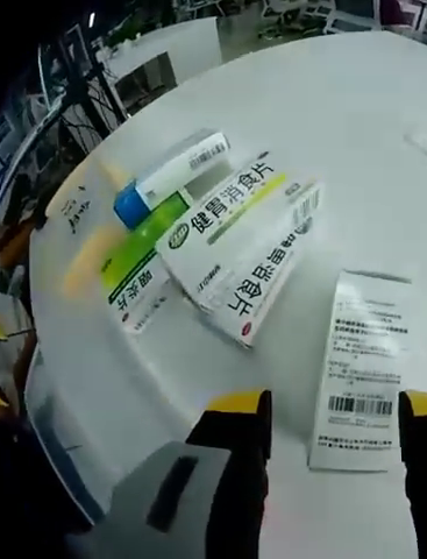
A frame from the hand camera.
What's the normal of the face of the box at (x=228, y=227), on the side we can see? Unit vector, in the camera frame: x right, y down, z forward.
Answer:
[-0.36, -0.31, -0.88]
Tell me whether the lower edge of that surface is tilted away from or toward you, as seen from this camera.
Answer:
Toward
